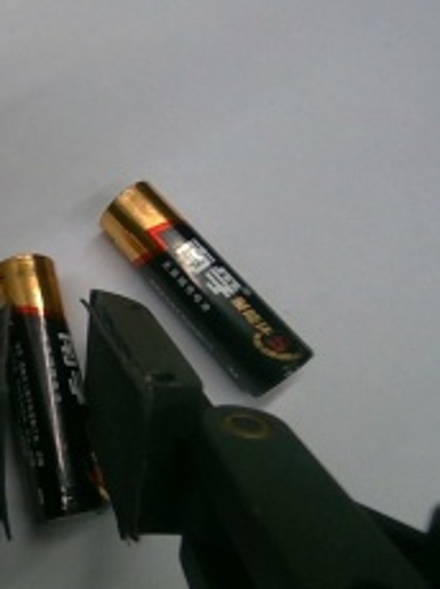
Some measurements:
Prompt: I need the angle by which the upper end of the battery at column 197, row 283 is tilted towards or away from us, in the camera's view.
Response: 7° away.

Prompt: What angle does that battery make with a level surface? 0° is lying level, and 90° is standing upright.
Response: 1°.

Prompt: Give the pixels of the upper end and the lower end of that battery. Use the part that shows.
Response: column 119, row 194 and column 282, row 379

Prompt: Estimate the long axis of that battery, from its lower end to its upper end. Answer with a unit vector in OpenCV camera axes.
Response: [-0.64, -0.77, 0.08]

